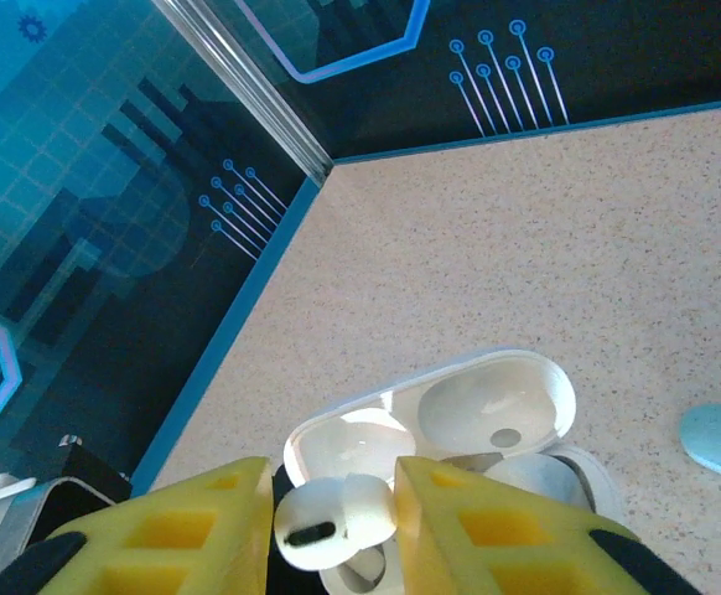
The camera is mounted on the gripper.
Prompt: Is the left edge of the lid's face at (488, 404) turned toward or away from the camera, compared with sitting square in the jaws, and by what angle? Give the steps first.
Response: Normal (right, down, forward): (-0.28, 0.20, -0.94)
Line between the fingertips: (1.00, -0.01, 0.06)
Result: 19° away

